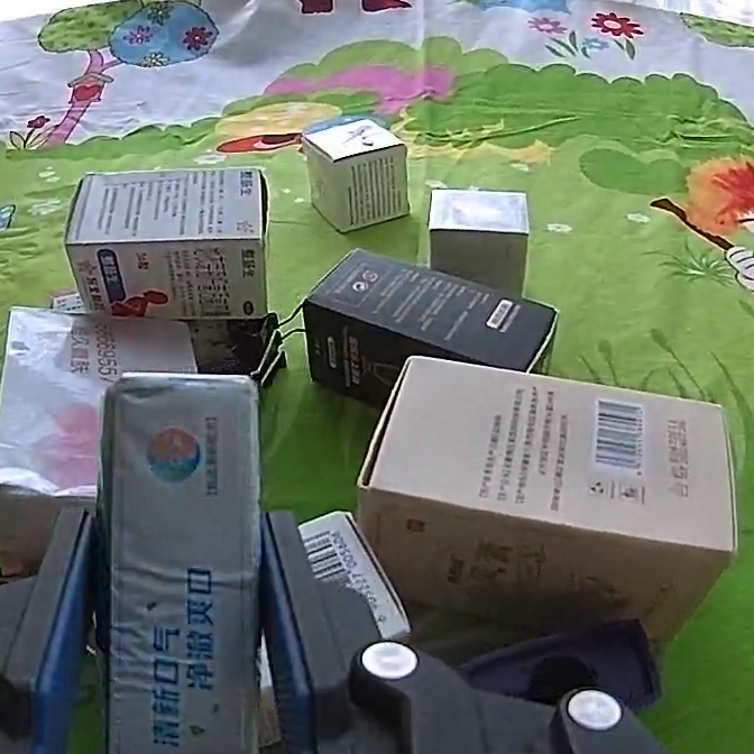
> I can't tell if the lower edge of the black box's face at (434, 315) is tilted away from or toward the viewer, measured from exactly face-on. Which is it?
Toward the viewer
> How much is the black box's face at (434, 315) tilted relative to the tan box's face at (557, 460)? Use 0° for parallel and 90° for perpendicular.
0 deg
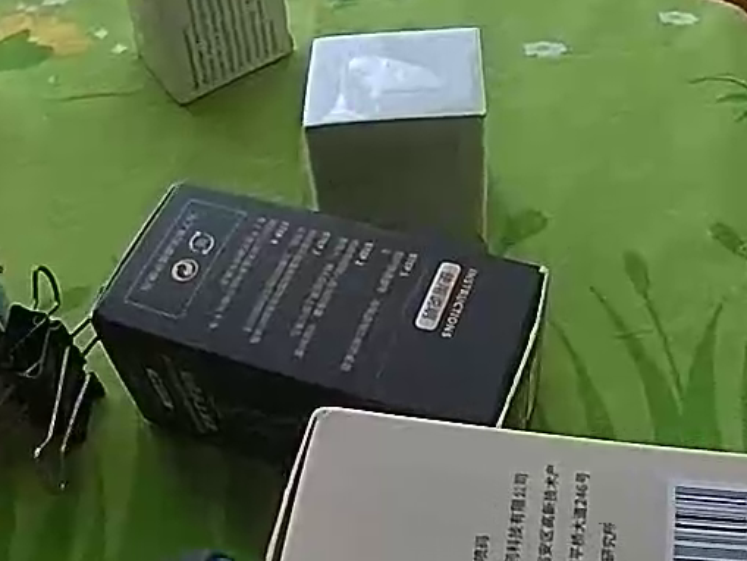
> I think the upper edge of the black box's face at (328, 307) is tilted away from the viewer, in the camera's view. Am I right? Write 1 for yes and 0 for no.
1
